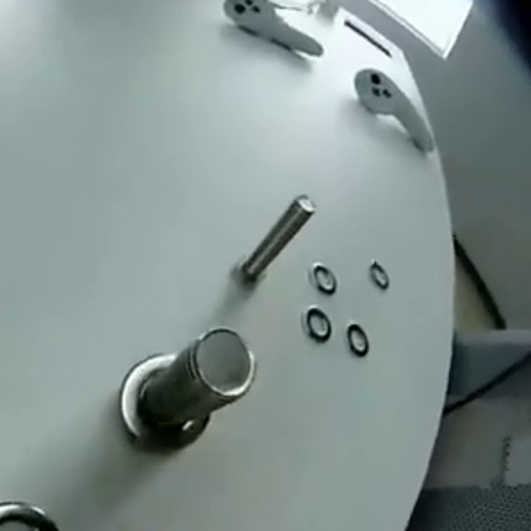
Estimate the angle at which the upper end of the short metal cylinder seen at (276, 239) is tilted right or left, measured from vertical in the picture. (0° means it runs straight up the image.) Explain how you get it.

Ends: upper (309, 199); lower (242, 279)
Result: 40° right.

